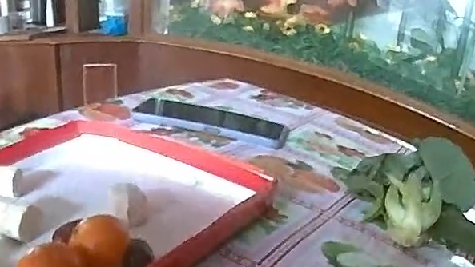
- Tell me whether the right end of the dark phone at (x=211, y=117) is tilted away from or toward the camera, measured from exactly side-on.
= Toward
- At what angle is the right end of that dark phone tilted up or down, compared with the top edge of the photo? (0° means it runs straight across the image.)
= 12 degrees down
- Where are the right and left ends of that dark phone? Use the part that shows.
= (x=286, y=136) and (x=135, y=103)
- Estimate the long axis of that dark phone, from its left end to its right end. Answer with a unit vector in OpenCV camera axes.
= x=0.96, y=0.23, z=-0.17
